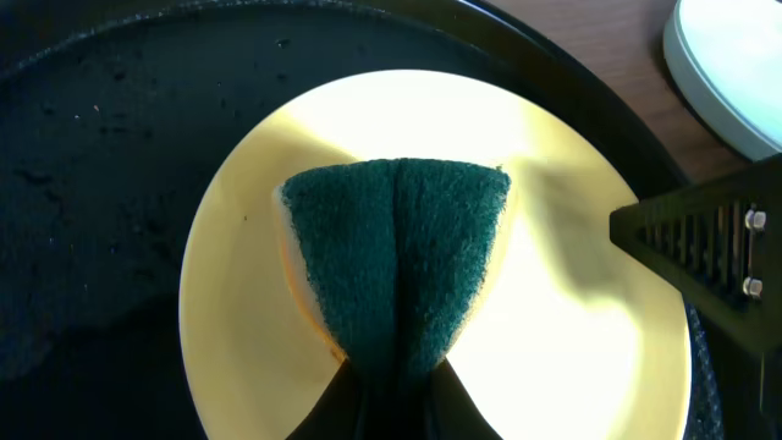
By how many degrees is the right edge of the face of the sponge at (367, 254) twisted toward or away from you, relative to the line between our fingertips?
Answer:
0°
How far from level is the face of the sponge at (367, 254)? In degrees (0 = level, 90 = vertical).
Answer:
22°
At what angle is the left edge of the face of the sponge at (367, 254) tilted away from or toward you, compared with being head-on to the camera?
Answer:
away by 4°
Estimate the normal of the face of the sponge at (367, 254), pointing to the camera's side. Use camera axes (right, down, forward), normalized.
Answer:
[0.00, -0.20, -0.98]
